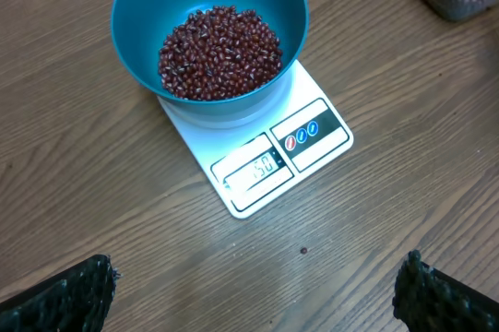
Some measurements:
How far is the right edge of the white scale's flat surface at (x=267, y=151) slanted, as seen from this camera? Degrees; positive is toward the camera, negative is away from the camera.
-5
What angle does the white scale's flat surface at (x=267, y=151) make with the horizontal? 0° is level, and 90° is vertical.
6°
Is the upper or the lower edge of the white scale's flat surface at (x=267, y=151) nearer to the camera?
the lower edge
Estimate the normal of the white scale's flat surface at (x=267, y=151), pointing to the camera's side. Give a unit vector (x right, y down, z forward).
[0.02, -0.17, -0.99]
